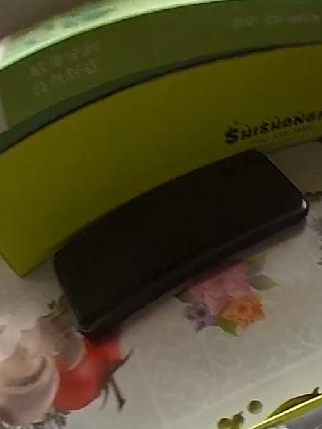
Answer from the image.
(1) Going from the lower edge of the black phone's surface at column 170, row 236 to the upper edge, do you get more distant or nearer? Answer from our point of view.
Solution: more distant
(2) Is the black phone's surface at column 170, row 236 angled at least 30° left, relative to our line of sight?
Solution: no
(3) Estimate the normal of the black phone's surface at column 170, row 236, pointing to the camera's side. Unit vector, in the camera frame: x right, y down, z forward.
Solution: x=-0.19, y=-0.66, z=-0.73
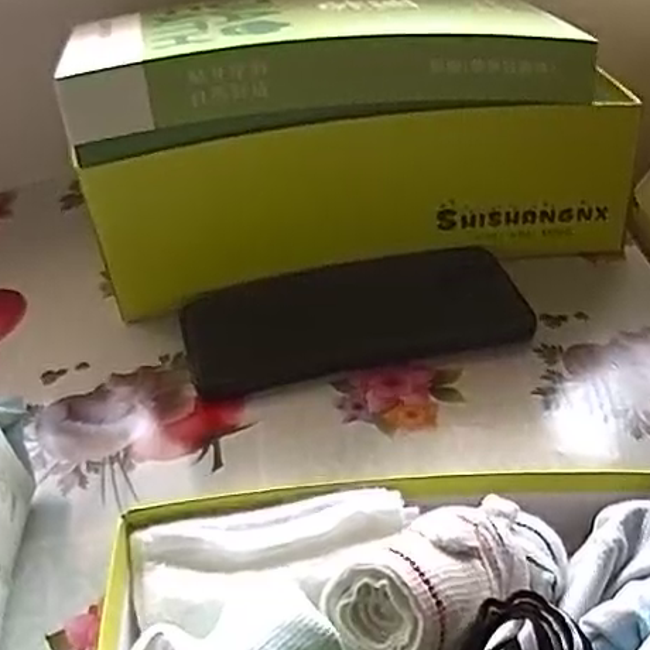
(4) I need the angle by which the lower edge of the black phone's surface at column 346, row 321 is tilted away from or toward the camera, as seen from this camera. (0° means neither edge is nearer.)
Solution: 52° toward
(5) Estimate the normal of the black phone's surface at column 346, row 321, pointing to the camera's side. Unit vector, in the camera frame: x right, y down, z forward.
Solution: x=-0.10, y=-0.79, z=-0.61
